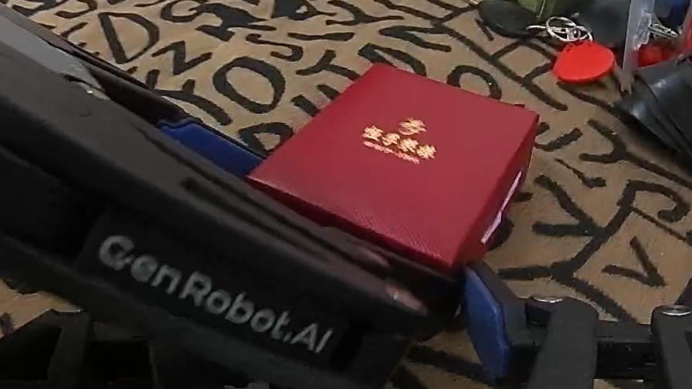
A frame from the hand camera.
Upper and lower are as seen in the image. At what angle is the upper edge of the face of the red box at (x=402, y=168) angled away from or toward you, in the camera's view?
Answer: away by 47°
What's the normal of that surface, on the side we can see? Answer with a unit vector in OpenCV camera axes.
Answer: x=0.00, y=-0.70, z=-0.71
